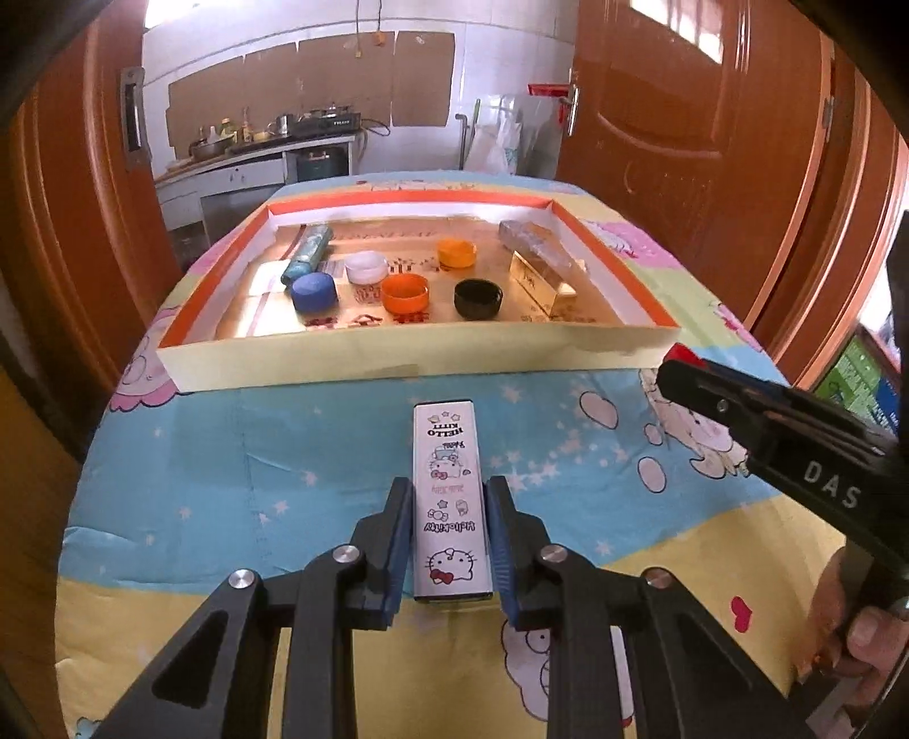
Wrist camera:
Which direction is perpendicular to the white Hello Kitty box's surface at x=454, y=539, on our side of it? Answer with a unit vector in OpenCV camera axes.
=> [-0.07, -0.63, -0.78]
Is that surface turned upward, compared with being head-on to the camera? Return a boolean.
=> true
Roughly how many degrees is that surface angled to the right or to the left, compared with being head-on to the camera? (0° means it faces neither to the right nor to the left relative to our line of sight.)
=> left by 4°
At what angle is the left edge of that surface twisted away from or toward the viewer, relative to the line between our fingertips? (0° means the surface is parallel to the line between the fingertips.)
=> away by 5°
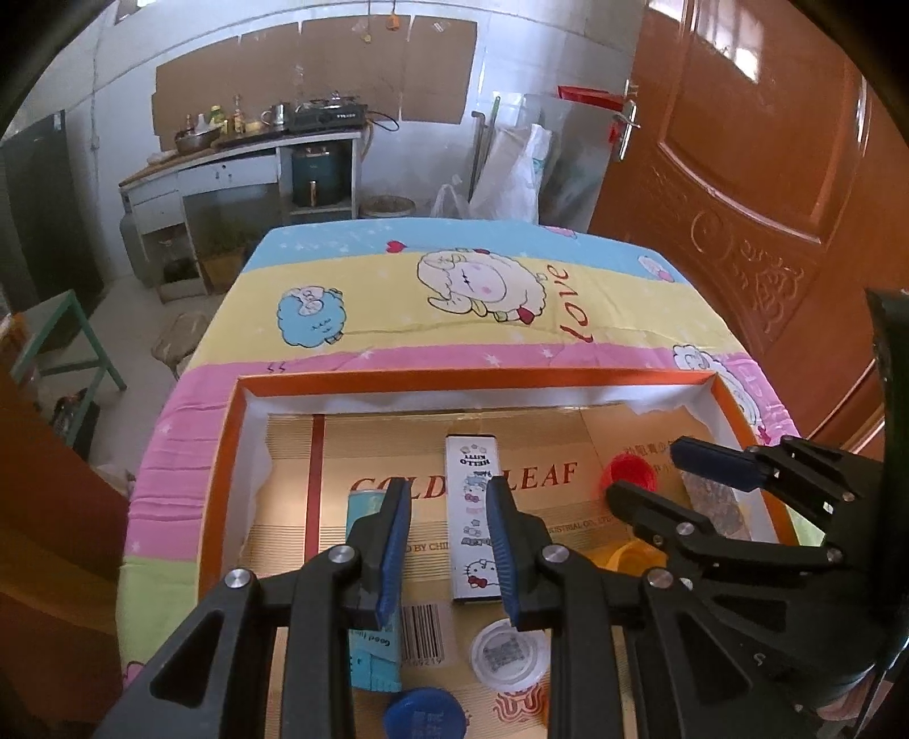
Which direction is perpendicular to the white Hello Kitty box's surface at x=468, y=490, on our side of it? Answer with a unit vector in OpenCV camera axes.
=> [0.06, -0.70, -0.71]
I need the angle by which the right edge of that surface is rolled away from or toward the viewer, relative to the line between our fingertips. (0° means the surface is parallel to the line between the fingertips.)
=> away by 3°
